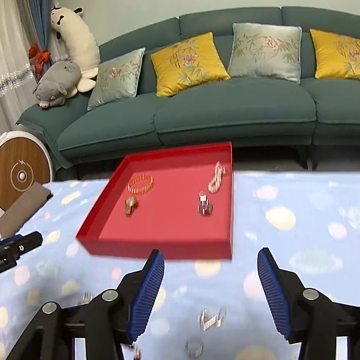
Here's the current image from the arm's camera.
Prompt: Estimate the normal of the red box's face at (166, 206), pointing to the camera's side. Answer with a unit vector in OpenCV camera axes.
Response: x=-0.24, y=-0.78, z=-0.57

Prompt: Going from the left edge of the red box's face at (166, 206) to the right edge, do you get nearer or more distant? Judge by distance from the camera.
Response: nearer

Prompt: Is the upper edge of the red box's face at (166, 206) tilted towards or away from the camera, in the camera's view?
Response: away

